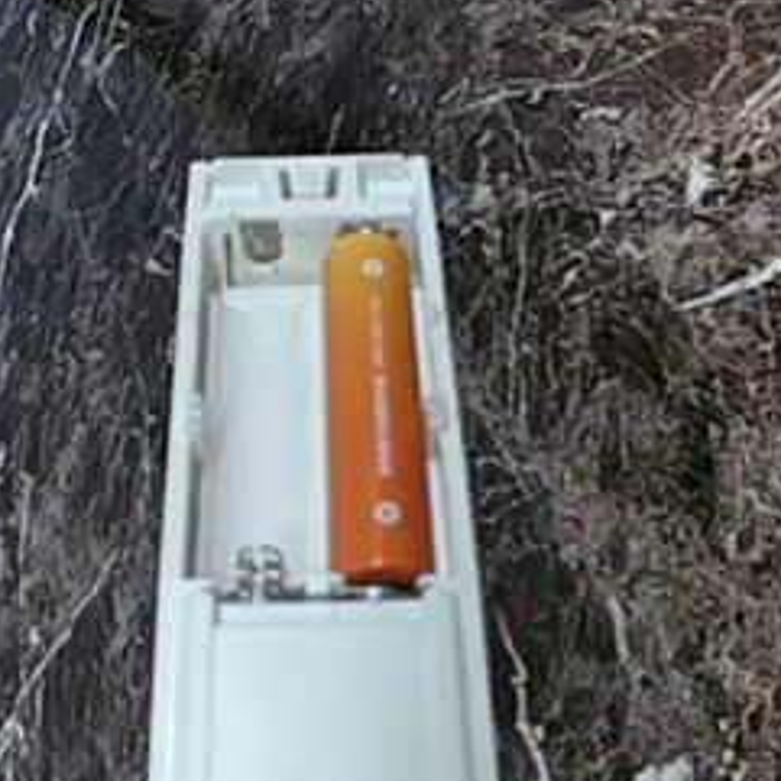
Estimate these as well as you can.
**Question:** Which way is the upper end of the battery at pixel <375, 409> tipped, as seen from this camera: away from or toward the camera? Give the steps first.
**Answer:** Ends: upper <361, 231>; lower <387, 586>
Axis, lower to upper (right, down, forward): [-0.07, -0.80, 0.60]
Result: away

